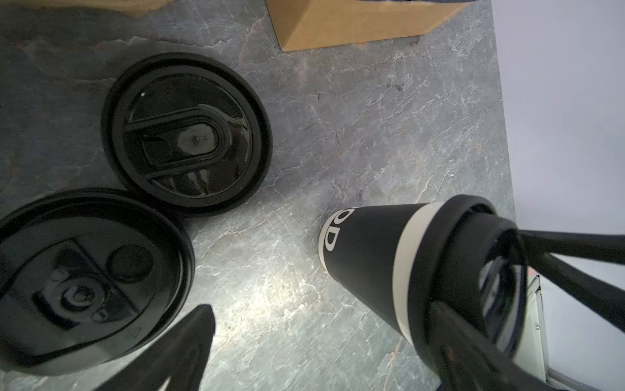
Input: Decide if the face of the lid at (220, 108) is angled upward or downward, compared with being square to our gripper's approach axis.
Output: Up
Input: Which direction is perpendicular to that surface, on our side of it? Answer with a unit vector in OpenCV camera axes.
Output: x=0.34, y=0.15, z=-0.93
